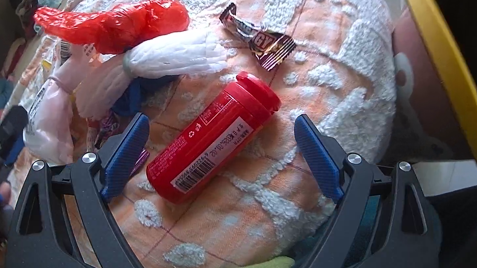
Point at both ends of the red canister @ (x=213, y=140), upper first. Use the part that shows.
(x=265, y=83) and (x=158, y=194)

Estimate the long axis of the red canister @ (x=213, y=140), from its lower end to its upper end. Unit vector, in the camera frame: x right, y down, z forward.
[0.67, -0.74, -0.05]

